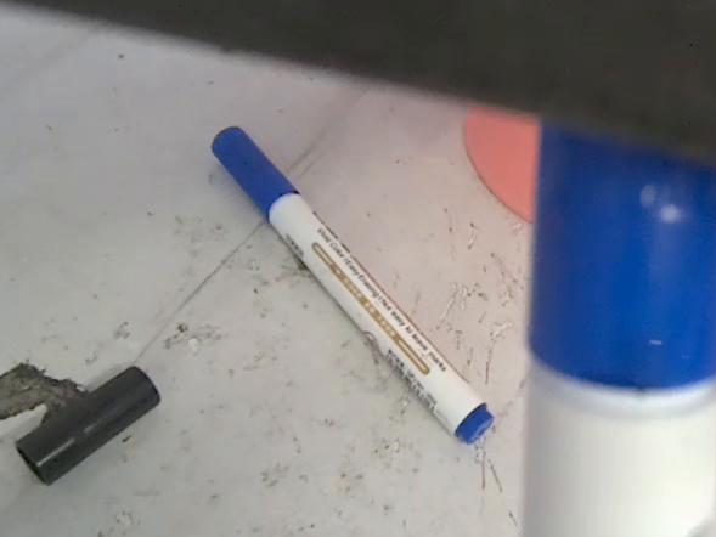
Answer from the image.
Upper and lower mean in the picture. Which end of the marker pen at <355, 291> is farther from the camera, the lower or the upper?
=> upper
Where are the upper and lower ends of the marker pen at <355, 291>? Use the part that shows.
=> <220, 132> and <481, 437>
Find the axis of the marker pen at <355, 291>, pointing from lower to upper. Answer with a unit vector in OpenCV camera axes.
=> (-0.60, -0.68, 0.43)
